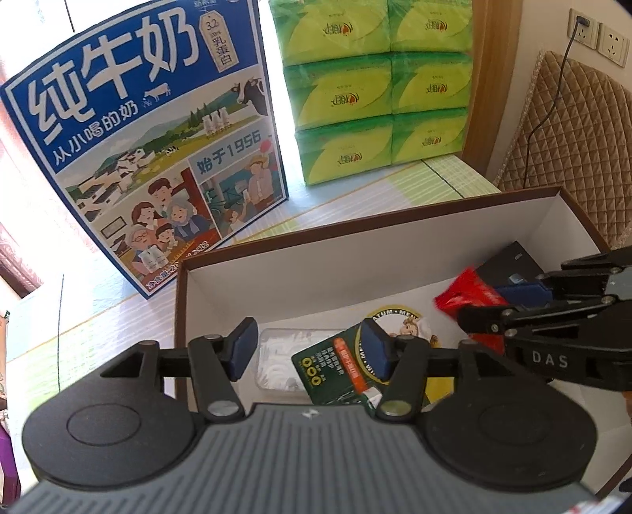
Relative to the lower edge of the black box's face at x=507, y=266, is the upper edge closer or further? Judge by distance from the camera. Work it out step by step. Normal (right, down, forward): [-0.08, -0.58, -0.81]
Result: further
